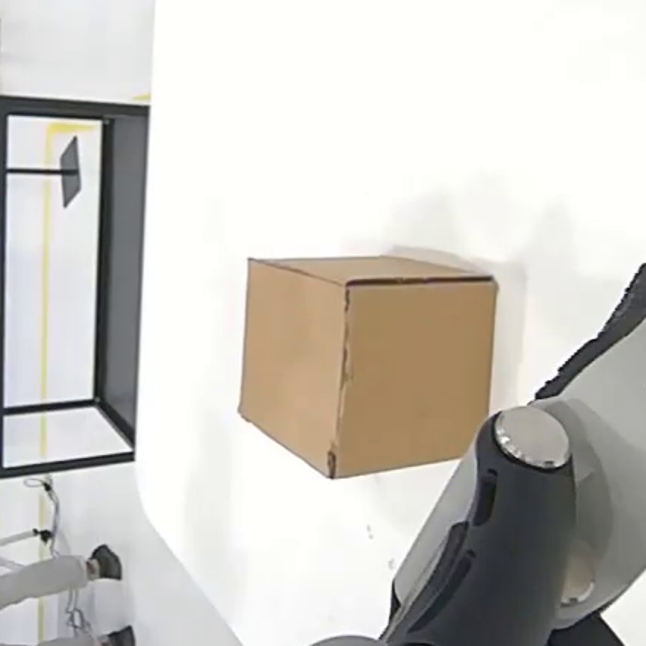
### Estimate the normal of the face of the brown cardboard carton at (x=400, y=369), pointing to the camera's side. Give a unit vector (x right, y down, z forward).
x=0.48, y=0.22, z=-0.85

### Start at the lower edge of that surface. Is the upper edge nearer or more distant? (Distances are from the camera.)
Nearer.

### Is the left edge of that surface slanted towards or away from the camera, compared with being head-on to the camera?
Towards the camera.

